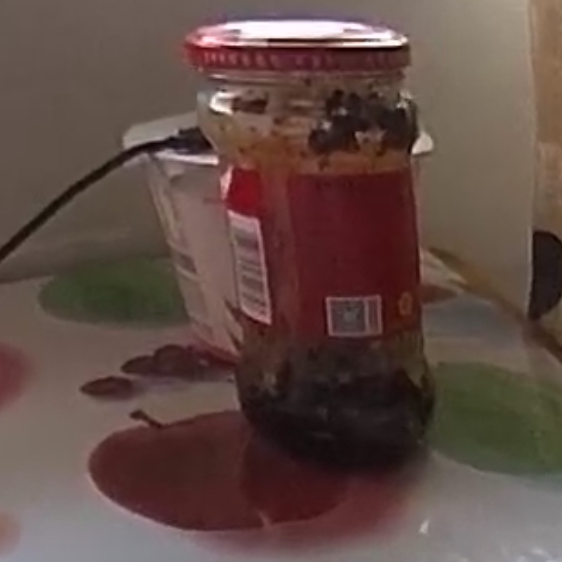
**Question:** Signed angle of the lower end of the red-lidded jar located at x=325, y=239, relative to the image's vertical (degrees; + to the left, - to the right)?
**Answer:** -5

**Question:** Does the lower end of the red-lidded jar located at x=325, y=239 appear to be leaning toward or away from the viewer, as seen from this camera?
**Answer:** Away from the viewer.

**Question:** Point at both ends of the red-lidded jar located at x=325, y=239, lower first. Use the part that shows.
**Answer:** x=336, y=464 and x=298, y=18

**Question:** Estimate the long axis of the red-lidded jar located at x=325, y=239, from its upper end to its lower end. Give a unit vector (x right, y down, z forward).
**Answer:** [0.03, 0.95, 0.30]

